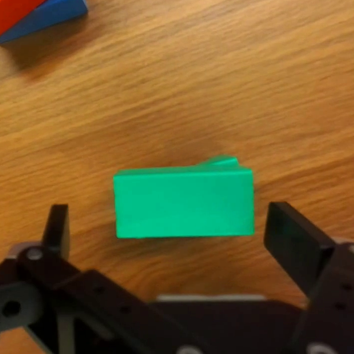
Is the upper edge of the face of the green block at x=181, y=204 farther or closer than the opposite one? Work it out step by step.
Normal (right, down, forward): (0.02, 0.16, -0.99)
Result: Closer
